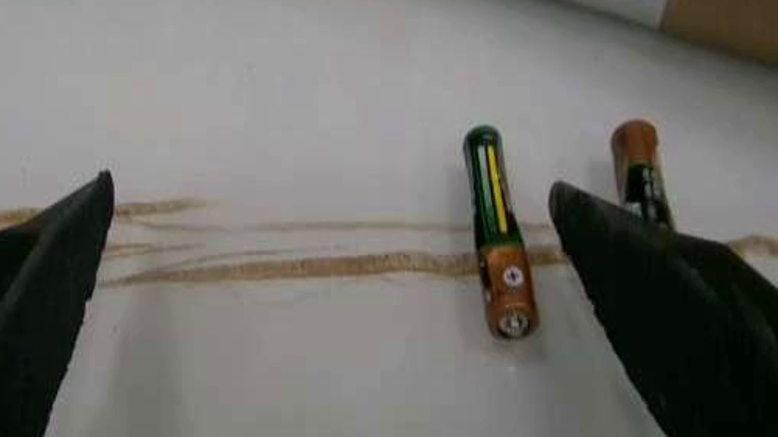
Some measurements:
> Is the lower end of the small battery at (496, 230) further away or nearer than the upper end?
nearer
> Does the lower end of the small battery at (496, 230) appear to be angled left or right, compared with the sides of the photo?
right
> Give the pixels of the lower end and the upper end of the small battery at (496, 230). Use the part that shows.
(516, 338) and (478, 126)
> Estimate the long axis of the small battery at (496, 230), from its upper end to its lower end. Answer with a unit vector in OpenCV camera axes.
[0.05, 0.79, -0.61]
